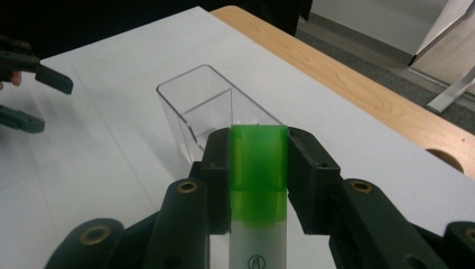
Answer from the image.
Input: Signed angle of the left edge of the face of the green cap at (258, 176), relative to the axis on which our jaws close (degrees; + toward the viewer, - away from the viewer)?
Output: 0
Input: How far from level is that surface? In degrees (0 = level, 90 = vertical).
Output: 33°
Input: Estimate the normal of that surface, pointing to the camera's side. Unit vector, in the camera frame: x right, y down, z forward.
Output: x=0.01, y=-0.11, z=-0.99
